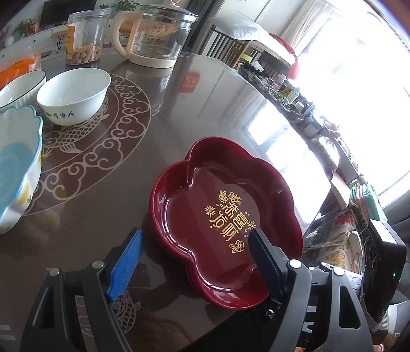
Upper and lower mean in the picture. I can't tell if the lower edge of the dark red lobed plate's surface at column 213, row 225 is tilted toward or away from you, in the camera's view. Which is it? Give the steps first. Normal (right, down, forward): (0.39, -0.49, -0.78)
Result: toward me
